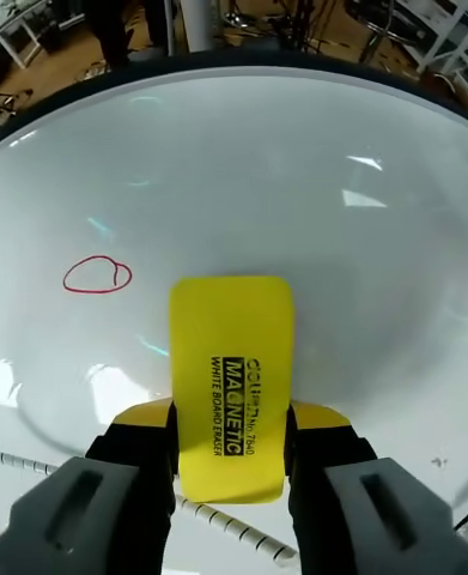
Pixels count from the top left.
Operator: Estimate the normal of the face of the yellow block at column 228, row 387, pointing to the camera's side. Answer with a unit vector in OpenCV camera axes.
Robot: x=0.01, y=-0.09, z=-1.00
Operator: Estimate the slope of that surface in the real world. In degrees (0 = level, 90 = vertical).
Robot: 1 degree.
